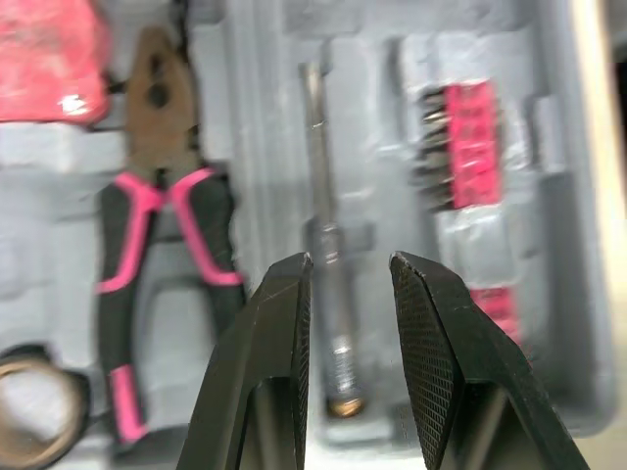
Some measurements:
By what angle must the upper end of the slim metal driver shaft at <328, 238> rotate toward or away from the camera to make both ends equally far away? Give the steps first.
Ends: upper <310, 62>; lower <346, 416>
Axis, lower to upper (right, down, forward): (-0.10, -0.99, 0.02)
Result: turn it 1° toward the camera
